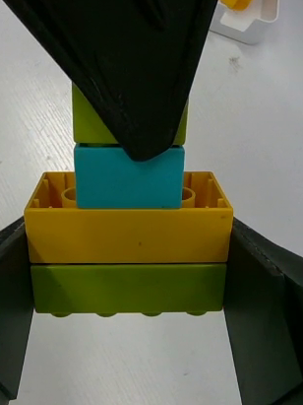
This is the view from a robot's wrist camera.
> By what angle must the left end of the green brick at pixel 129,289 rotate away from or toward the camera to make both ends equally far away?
Turn it away from the camera by 2 degrees.
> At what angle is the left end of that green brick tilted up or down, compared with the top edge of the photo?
0 degrees.
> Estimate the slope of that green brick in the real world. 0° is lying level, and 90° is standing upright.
12 degrees.
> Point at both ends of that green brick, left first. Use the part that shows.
31,290 and 227,288
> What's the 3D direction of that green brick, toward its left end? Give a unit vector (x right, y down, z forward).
x=-1.00, y=0.00, z=-0.09
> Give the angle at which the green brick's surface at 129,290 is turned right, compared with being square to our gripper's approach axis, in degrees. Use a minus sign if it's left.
2
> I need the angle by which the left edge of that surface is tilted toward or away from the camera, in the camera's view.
Toward by 2 degrees.
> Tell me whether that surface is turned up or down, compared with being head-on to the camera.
Down.
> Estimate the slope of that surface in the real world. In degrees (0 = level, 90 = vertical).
47 degrees.
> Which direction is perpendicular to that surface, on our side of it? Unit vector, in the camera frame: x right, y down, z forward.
x=0.08, y=0.48, z=-0.87
